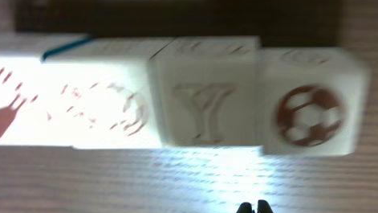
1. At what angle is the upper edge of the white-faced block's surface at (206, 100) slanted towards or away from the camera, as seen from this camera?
21° towards
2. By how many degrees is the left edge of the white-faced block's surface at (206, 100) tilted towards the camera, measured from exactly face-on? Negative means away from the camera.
-9
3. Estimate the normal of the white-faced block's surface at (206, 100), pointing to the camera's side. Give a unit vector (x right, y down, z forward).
(-0.21, 0.38, -0.90)
